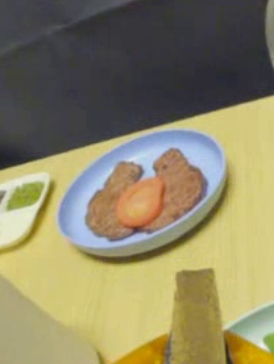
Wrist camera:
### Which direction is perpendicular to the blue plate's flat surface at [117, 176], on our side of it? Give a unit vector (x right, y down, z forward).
[-0.43, -0.71, -0.55]

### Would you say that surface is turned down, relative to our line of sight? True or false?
False

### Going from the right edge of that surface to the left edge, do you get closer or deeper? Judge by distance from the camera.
Deeper

